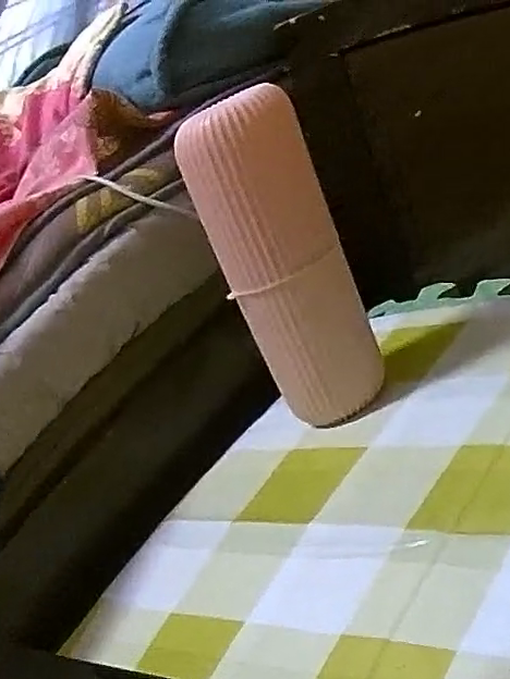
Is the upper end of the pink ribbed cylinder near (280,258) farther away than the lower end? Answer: no
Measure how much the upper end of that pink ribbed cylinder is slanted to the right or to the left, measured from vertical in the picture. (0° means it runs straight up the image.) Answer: left by 22°
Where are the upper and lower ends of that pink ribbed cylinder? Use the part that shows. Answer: (220,100) and (349,416)
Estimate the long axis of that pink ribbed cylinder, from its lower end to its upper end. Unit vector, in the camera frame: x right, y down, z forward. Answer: x=-0.44, y=-0.82, z=-0.36
